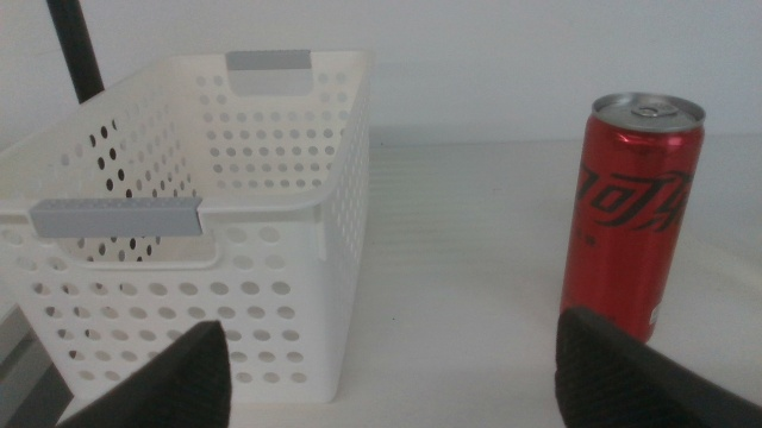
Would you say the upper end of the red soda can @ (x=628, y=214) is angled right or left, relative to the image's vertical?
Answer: Right.
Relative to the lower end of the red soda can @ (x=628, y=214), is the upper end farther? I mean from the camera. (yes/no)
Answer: No.
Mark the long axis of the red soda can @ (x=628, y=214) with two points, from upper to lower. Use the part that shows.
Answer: (x=653, y=94) and (x=604, y=330)
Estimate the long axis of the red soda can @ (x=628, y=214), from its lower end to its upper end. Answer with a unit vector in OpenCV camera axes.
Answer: x=-0.05, y=-0.87, z=-0.49
